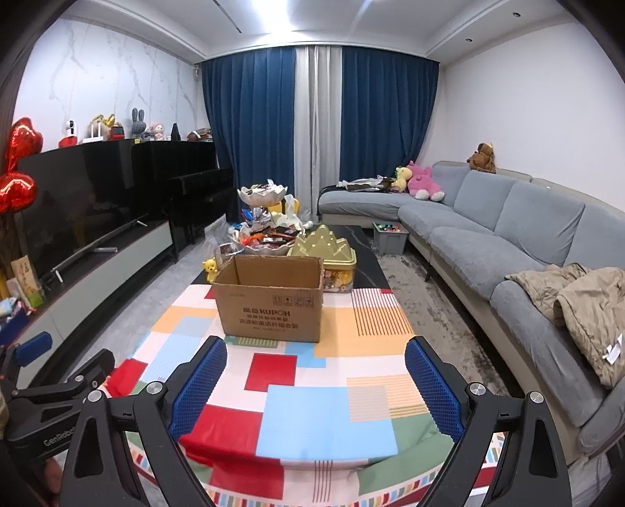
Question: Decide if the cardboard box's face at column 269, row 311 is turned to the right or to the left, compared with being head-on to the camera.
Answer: Left

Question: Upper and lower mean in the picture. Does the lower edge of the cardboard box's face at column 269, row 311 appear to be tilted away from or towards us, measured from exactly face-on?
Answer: Away

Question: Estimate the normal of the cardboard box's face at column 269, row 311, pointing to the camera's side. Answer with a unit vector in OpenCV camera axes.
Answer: x=-0.08, y=0.43, z=-0.90

